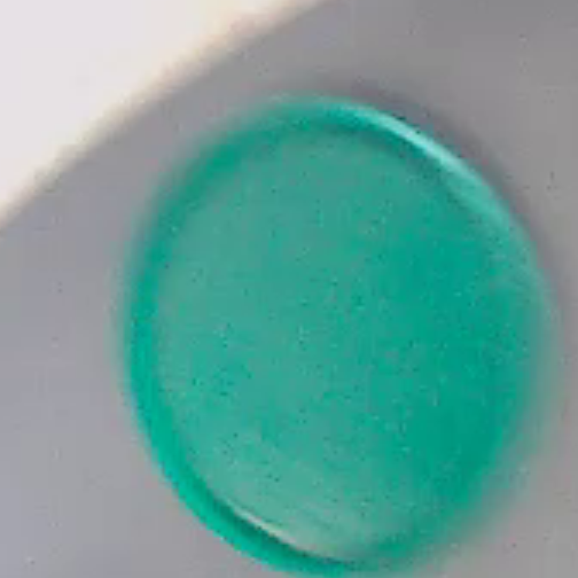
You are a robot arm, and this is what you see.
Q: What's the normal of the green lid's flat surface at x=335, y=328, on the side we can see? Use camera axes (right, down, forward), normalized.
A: x=-0.31, y=-0.09, z=-0.95
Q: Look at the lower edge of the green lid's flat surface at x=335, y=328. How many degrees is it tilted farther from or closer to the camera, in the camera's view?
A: Closer by 3 degrees.
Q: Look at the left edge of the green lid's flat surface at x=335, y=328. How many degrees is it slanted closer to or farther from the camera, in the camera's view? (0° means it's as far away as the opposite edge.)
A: Farther by 15 degrees.
